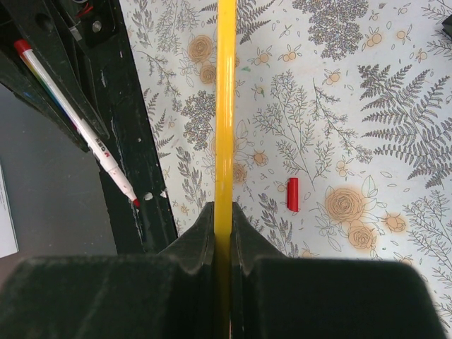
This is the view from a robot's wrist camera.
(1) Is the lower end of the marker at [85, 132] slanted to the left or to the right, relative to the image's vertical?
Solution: right
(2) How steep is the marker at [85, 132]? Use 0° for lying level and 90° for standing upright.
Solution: 31 degrees
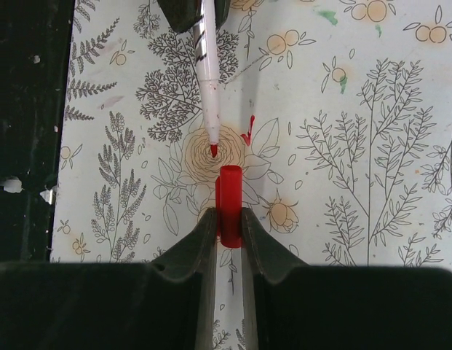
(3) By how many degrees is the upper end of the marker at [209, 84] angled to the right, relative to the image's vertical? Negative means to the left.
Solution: -5
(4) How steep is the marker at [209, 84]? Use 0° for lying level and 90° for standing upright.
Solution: 23 degrees
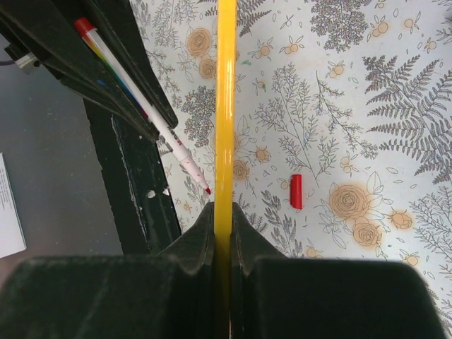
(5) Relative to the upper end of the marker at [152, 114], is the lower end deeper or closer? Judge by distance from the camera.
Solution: deeper
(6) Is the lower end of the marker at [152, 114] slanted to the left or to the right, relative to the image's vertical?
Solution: right
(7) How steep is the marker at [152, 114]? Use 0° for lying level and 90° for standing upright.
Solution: 37 degrees
